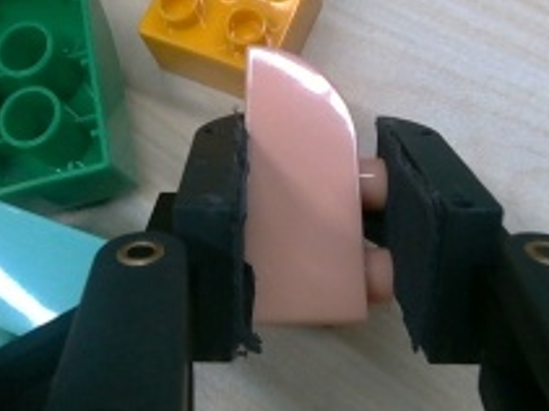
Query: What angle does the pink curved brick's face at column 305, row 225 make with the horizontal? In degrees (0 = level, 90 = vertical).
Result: 4°
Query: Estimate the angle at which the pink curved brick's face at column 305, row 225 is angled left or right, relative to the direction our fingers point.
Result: Left by 3°
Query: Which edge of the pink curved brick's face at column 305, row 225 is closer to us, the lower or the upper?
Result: Lower
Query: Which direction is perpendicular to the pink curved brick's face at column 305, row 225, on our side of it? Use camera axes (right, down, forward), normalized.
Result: (-0.02, -0.22, -0.98)
